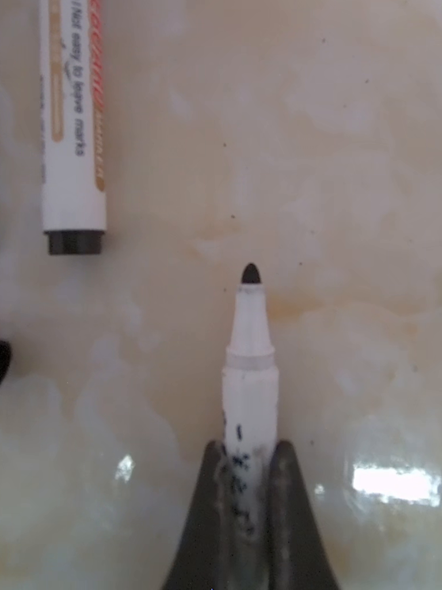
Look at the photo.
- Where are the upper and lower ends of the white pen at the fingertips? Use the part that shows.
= (253, 263) and (248, 574)
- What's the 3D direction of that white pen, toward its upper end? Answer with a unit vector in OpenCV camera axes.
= [0.02, -1.00, -0.03]
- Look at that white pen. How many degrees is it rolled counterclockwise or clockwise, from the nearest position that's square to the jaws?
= 1 degree clockwise
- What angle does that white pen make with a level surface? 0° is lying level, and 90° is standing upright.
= 5 degrees
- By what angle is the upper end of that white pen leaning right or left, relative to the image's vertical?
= 1 degree right
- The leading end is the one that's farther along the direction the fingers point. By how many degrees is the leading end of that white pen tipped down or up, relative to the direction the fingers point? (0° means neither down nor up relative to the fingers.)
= 58 degrees up
